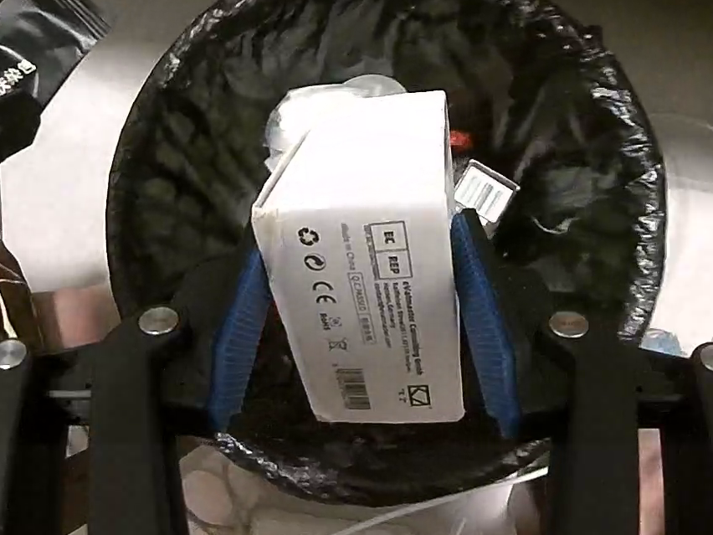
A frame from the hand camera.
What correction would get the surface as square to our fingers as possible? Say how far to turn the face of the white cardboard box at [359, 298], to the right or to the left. Turn it 6° right.
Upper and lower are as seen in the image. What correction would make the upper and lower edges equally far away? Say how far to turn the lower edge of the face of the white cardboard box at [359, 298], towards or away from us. Turn it 32° towards us.
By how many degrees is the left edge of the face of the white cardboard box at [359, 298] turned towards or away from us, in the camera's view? 8° away.
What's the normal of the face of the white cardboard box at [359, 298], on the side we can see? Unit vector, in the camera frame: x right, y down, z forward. [-0.12, 0.47, -0.87]
